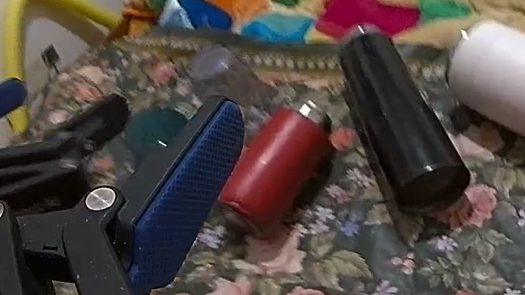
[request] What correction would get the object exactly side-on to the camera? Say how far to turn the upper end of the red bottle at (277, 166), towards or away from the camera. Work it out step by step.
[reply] Ends: upper (317, 106); lower (238, 226)
Axis, lower to upper (right, down, forward): x=0.54, y=-0.76, z=0.37
Result: turn it towards the camera by 21°
